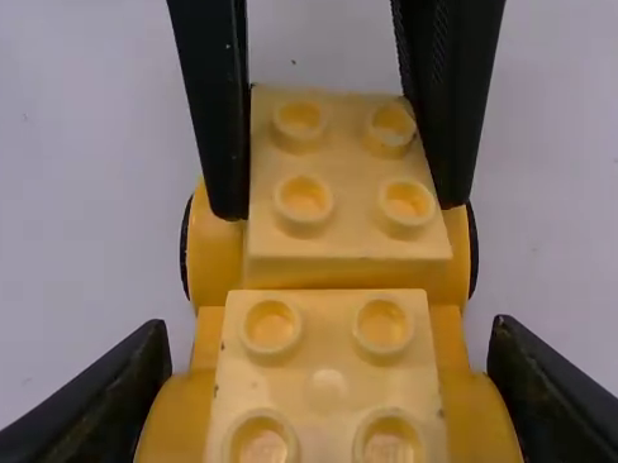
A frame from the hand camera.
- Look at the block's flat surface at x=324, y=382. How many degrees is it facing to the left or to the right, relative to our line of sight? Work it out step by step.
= Normal (right, down, forward): (-0.06, -0.54, -0.84)
Result: 2° left
